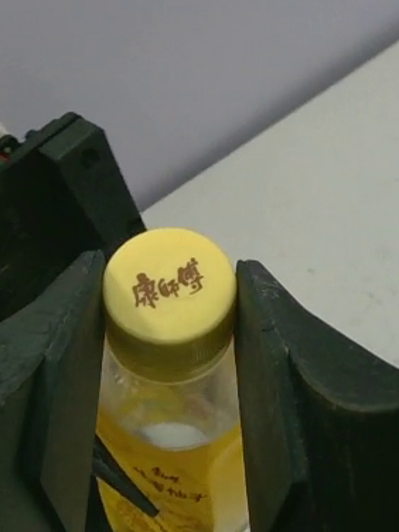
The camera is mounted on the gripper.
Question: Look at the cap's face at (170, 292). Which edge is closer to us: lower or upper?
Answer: Lower.

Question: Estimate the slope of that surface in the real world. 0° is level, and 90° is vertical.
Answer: 19°.

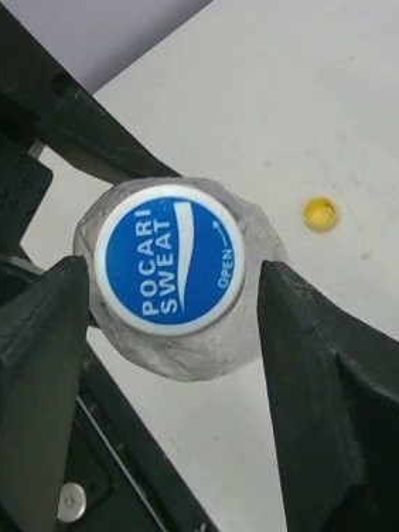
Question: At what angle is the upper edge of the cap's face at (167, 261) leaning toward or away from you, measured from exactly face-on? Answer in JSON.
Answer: {"direction": "away", "degrees": 3}

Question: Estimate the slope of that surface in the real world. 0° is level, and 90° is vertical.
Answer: 24°.

